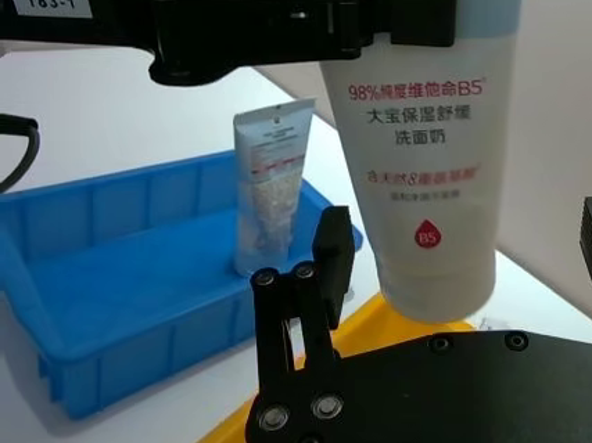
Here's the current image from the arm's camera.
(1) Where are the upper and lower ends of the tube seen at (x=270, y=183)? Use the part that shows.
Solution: (x=279, y=93) and (x=261, y=277)
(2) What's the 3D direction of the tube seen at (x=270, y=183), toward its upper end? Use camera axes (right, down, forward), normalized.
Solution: x=0.08, y=-0.82, z=-0.56
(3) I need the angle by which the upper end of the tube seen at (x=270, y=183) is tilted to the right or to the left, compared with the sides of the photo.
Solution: right by 6 degrees
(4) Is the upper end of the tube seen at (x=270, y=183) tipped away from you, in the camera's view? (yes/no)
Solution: no
